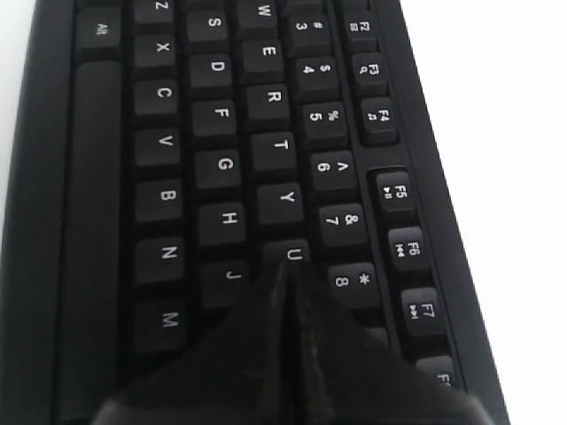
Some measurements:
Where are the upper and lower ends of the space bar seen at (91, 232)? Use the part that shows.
(96, 59) and (85, 417)
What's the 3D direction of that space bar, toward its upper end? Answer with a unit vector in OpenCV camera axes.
x=-0.12, y=-0.95, z=0.30
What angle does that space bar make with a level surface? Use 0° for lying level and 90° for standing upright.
0°
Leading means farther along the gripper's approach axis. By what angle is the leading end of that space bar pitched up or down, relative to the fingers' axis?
up by 49°
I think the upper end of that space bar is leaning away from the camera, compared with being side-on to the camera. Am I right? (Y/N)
Y
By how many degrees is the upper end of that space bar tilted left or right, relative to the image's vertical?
right by 2°
